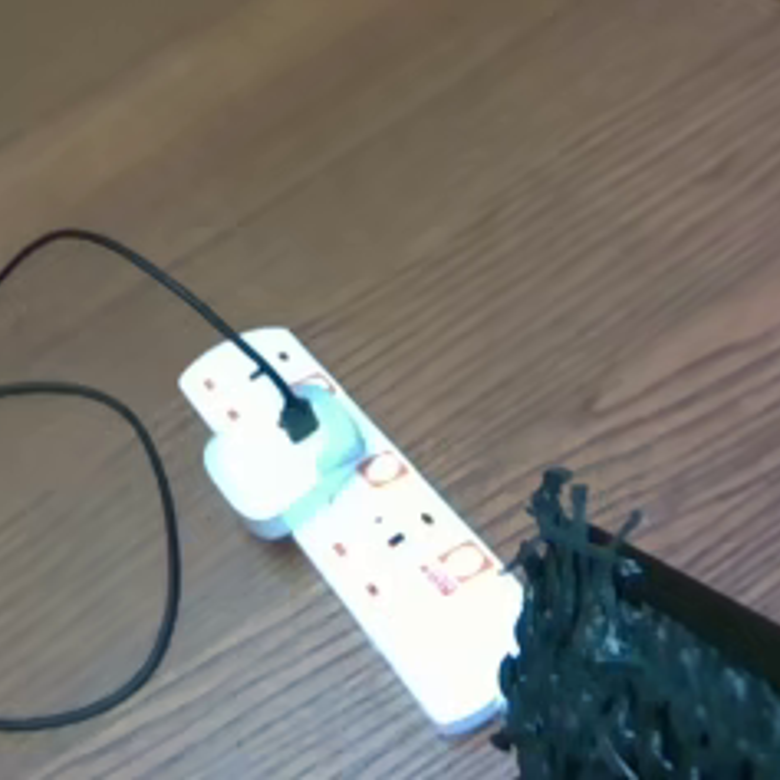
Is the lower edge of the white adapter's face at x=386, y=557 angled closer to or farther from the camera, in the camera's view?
closer
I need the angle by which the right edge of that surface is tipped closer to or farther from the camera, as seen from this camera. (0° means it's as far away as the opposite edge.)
closer by 7°
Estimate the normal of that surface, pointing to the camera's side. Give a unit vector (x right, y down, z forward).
(-0.11, -0.47, -0.87)
